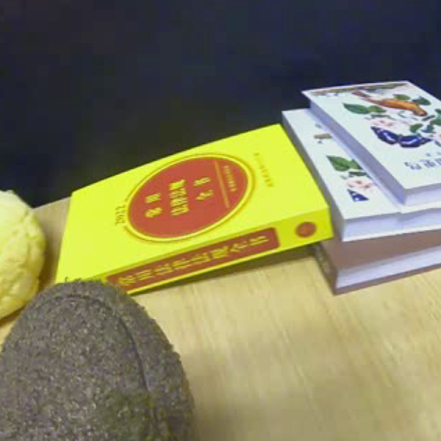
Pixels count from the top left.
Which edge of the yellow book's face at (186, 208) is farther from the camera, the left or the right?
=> The left edge.
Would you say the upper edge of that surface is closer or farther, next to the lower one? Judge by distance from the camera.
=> Farther.
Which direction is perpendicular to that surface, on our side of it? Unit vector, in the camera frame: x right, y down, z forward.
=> x=-0.31, y=-0.71, z=-0.63
